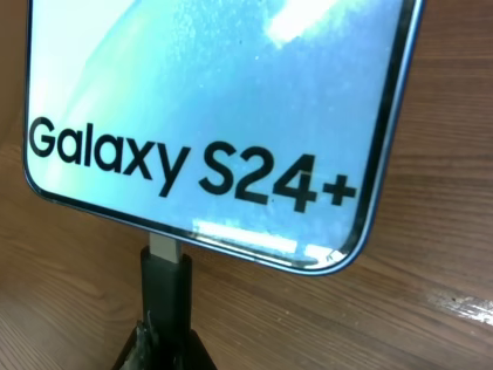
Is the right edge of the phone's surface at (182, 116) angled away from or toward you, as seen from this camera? toward me
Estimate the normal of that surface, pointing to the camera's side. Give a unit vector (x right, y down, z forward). (-0.21, 0.07, -0.98)
